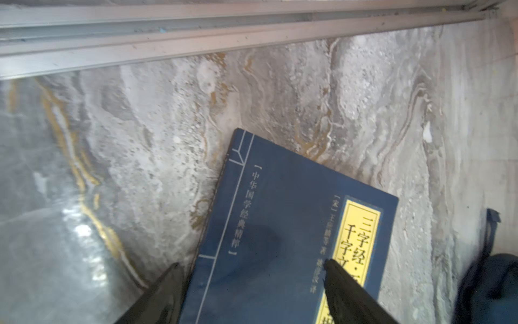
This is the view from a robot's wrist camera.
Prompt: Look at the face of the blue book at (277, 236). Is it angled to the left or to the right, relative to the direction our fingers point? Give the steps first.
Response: Normal (right, down, forward): x=0.35, y=-0.05, z=-0.94
Fingers: x=-0.04, y=-0.43, z=0.90
Result: right

